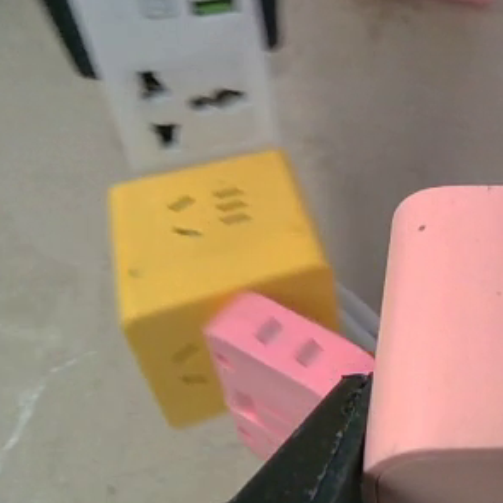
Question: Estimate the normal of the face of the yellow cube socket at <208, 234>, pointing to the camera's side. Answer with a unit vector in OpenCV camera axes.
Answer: x=-0.17, y=-0.69, z=-0.71

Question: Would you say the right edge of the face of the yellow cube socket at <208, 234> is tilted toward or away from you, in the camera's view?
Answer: toward me

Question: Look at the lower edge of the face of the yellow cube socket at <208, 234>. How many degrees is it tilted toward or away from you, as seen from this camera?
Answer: toward me by 46°

